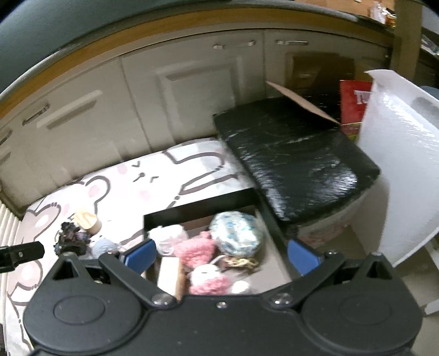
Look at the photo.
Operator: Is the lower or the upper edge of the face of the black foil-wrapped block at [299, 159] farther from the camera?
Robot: upper
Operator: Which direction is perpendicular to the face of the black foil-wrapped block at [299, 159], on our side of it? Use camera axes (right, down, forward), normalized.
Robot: [-0.19, -0.64, -0.75]
